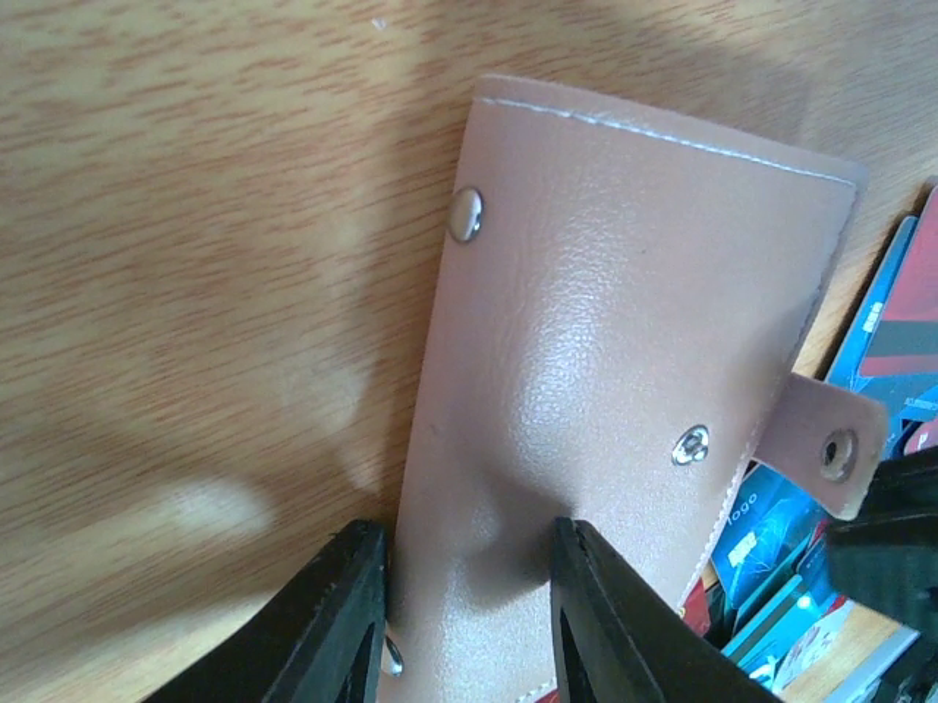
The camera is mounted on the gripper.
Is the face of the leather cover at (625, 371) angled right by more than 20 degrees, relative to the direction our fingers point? Yes
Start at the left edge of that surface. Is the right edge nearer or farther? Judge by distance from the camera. Farther
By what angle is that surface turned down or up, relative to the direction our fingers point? 2 degrees down
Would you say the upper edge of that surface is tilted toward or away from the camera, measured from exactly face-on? Toward
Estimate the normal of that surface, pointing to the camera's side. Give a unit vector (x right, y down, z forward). (0.50, 0.41, -0.76)
